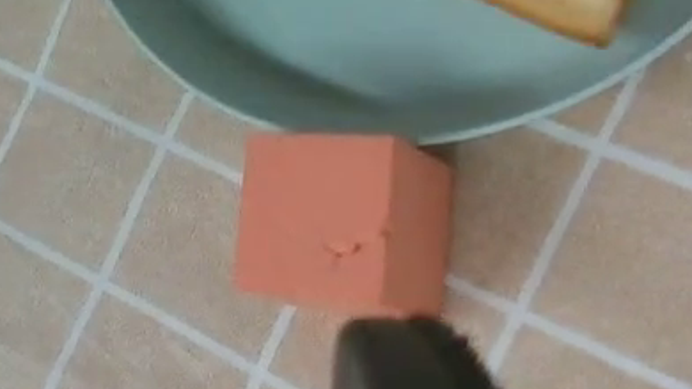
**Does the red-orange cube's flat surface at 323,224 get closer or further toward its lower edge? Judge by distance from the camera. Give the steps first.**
Normal (right, down, forward): (-0.42, -0.18, -0.89)
Result: closer

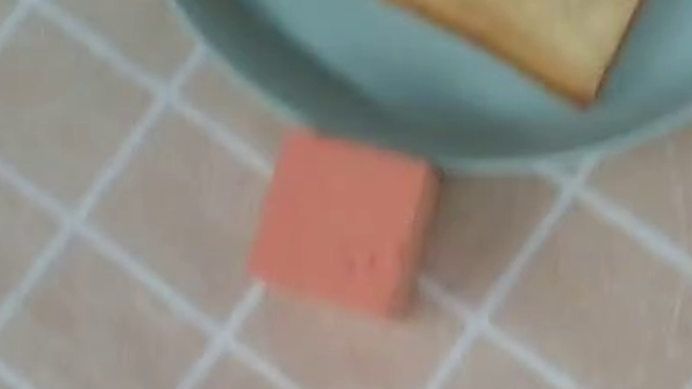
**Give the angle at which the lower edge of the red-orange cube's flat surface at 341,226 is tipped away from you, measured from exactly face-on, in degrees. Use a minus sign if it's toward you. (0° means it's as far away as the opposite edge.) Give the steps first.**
Normal (right, down, forward): (-0.17, -0.12, -0.98)
Result: -6

